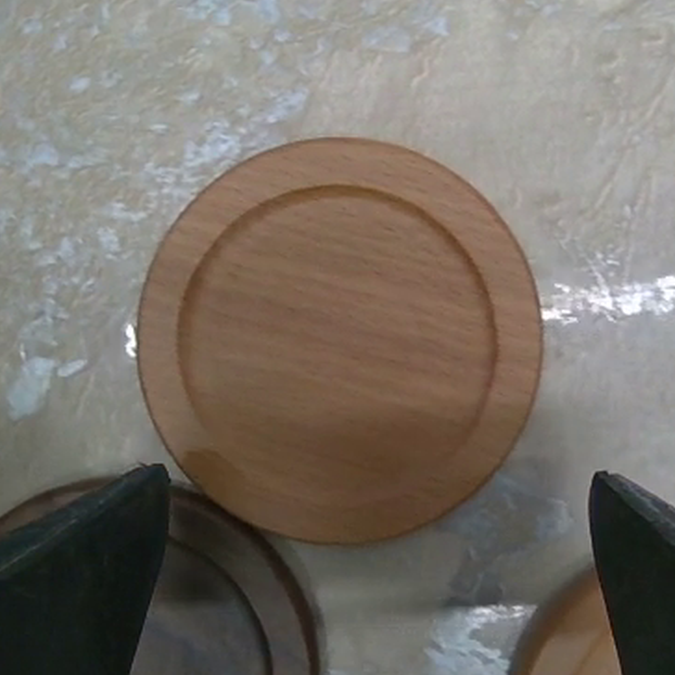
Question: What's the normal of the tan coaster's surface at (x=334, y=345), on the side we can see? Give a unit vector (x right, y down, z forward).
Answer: [-0.11, 0.01, -0.99]

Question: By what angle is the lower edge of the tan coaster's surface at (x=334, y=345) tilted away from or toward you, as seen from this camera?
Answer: 1 degree away from me

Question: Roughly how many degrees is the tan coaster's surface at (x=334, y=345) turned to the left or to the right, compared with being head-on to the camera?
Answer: 7 degrees to the left

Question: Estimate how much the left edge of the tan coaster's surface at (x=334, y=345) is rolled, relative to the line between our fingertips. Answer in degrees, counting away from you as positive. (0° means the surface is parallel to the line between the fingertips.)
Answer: 1

